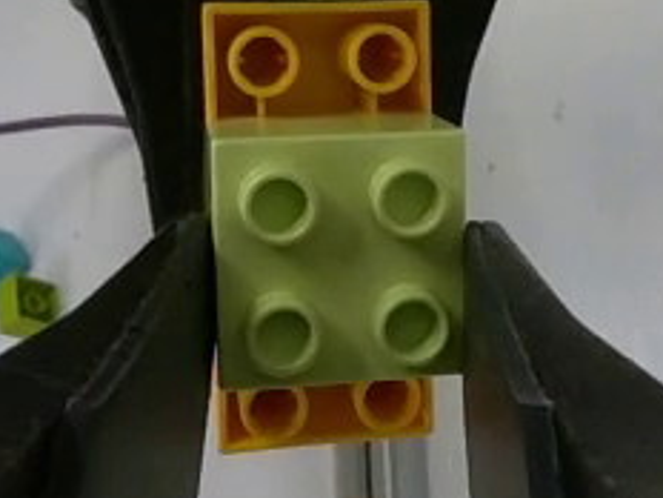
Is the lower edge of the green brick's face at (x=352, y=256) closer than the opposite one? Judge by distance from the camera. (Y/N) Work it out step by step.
Normal (right, down, forward): x=0.07, y=0.18, z=-0.98
Result: N
